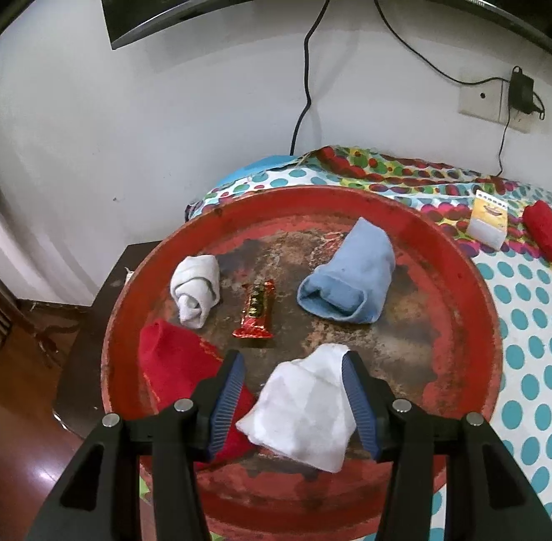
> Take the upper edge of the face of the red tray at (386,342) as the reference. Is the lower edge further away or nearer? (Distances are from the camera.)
nearer
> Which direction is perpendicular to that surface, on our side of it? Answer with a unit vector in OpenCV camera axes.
x=-0.18, y=-0.68, z=-0.71
